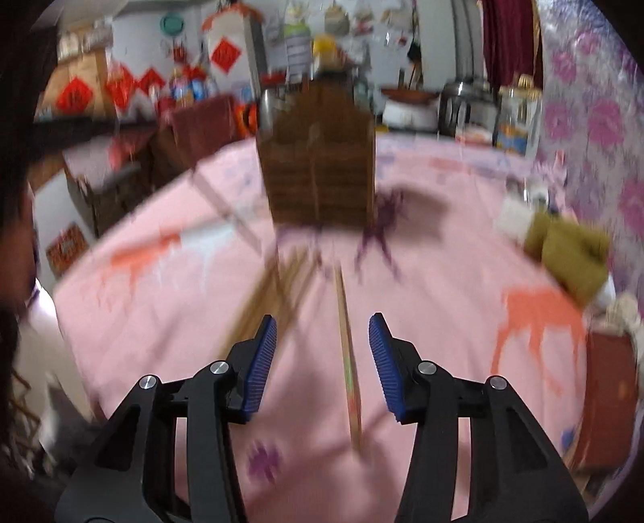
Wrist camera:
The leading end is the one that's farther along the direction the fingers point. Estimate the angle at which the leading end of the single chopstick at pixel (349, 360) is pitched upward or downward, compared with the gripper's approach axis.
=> 25 degrees upward
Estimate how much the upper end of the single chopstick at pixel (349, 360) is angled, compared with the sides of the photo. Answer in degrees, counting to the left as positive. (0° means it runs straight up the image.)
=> 7
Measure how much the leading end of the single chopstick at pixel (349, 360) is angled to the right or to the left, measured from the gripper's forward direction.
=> 3 degrees to the left
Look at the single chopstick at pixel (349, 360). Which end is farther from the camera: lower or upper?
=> the upper end
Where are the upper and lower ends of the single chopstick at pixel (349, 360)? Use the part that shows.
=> (337, 266) and (359, 453)
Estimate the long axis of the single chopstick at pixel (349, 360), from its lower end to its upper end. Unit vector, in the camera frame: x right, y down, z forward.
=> (-0.04, -0.65, 0.76)
